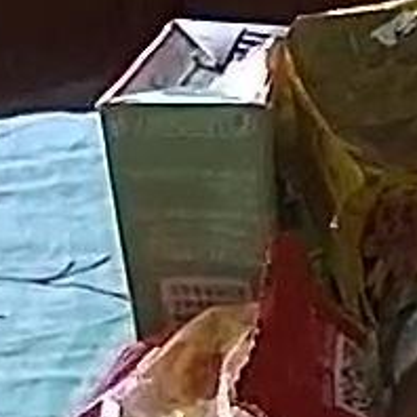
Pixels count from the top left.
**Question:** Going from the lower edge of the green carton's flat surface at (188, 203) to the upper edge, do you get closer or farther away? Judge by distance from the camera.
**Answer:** closer

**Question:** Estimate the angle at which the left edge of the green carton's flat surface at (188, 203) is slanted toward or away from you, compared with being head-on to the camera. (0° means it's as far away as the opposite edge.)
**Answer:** away by 20 deg

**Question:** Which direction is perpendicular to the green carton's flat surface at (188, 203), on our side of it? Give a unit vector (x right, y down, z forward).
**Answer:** [-0.29, 0.45, -0.84]

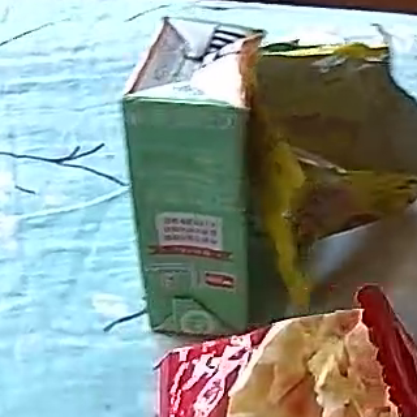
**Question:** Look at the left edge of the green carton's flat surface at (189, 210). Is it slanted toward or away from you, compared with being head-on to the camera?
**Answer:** away

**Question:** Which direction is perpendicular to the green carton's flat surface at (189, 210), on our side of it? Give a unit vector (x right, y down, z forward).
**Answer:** [-0.21, 0.63, -0.75]

